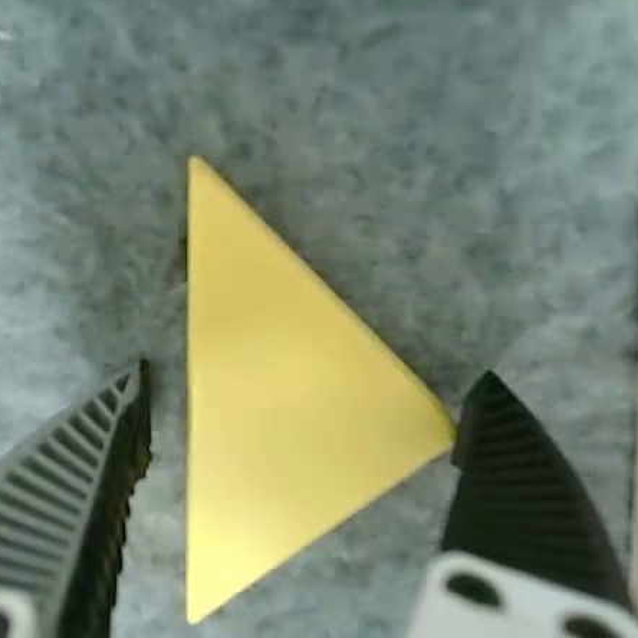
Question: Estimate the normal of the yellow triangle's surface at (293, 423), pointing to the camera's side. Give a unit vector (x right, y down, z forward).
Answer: [0.14, 0.35, -0.93]

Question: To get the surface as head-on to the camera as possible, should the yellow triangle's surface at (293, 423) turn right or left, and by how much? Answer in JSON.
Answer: {"turn": "left", "degrees": 7}

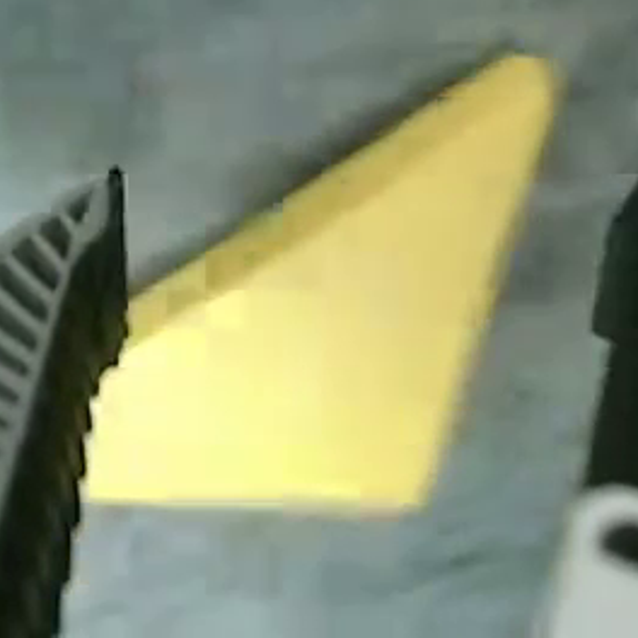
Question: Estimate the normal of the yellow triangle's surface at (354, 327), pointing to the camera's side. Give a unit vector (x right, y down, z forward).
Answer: [0.14, 0.68, -0.72]

